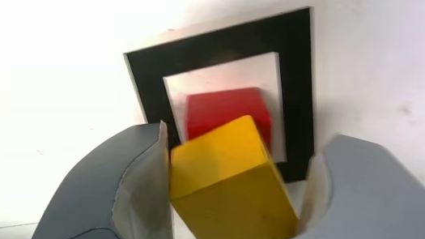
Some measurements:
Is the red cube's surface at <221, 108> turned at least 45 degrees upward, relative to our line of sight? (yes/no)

Yes

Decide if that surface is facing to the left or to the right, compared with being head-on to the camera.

To the left

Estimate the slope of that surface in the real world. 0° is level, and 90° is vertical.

88 degrees

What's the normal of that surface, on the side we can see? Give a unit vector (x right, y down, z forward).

x=-0.10, y=-0.91, z=-0.41

